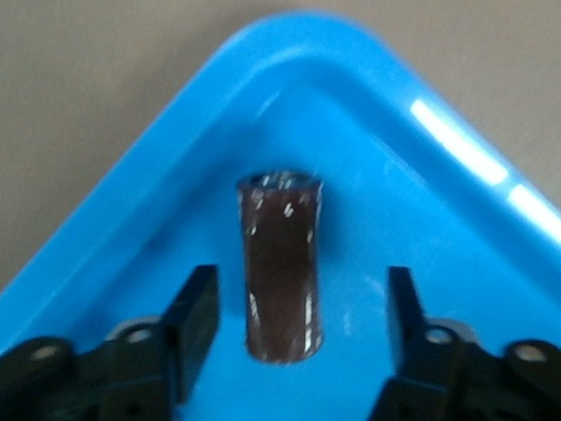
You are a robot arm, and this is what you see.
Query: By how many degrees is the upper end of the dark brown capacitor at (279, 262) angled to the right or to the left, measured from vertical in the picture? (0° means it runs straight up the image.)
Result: Left by 2°
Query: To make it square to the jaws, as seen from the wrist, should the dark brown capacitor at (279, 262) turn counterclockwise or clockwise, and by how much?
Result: 0°
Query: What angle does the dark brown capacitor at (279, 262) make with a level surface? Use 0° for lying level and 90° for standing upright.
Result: 3°
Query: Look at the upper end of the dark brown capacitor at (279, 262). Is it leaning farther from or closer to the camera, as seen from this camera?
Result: Closer
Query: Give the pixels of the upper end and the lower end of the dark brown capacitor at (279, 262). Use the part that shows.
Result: (276, 170) and (283, 364)
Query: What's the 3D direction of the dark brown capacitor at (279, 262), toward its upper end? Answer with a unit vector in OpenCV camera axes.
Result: (-0.04, -0.94, -0.33)
